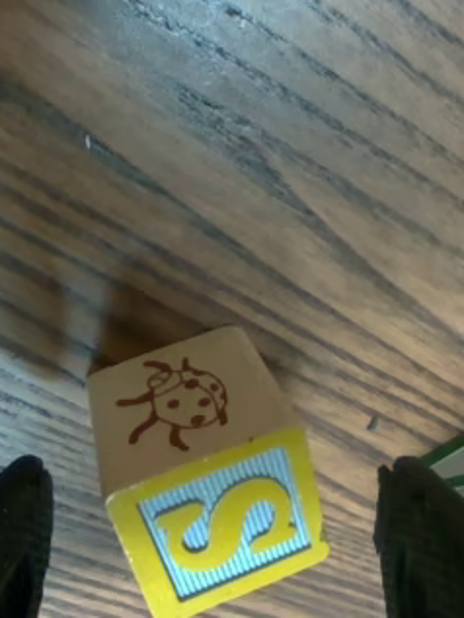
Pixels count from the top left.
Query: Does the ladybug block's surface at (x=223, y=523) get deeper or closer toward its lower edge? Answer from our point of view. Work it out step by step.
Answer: Normal (right, down, forward): x=0.29, y=0.37, z=-0.88
Result: Deeper
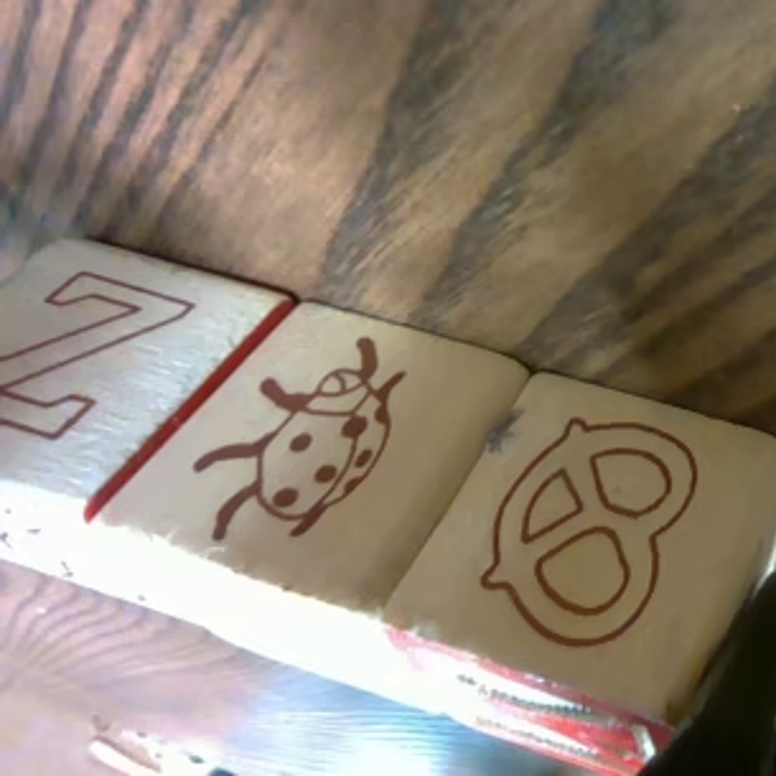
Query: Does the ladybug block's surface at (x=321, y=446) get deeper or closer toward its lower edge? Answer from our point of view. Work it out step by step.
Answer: Normal (right, down, forward): x=-0.31, y=-0.47, z=-0.82
Result: Closer
